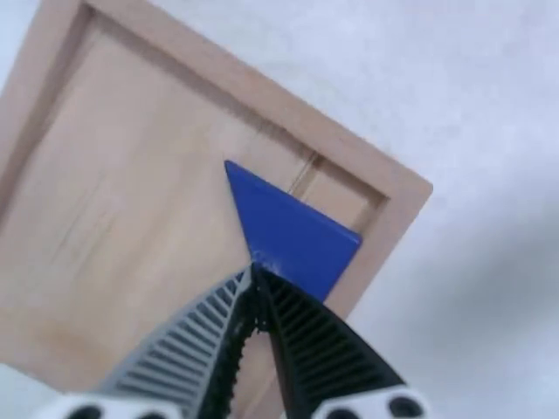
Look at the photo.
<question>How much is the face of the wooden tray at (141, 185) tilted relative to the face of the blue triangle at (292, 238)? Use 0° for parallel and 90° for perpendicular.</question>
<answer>0°.</answer>
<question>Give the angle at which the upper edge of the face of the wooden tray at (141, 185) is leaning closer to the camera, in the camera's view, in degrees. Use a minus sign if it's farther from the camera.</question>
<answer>9</answer>
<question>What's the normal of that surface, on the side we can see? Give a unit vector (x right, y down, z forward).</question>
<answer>[-0.01, 0.20, -0.98]</answer>
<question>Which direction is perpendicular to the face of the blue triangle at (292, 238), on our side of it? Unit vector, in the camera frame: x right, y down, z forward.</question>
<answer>[0.00, 0.20, -0.98]</answer>
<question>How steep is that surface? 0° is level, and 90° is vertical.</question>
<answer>1°.</answer>
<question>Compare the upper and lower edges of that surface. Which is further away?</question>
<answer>Lower.</answer>
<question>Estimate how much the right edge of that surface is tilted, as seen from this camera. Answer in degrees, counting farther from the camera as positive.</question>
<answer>2</answer>
